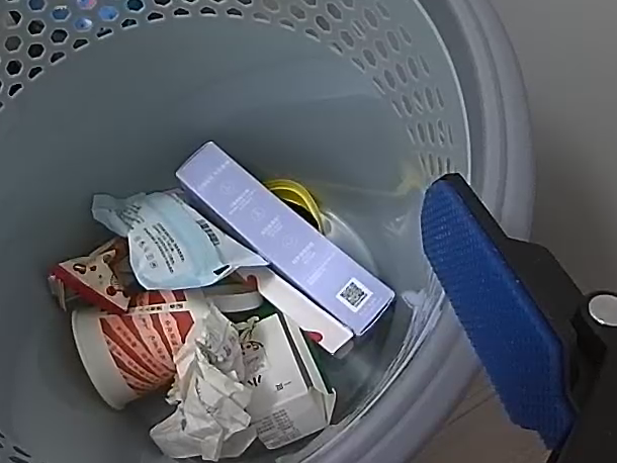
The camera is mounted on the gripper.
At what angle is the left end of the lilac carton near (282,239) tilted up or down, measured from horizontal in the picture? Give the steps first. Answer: Ends: left (188,157); right (379,318)
Result: Up by 40°.
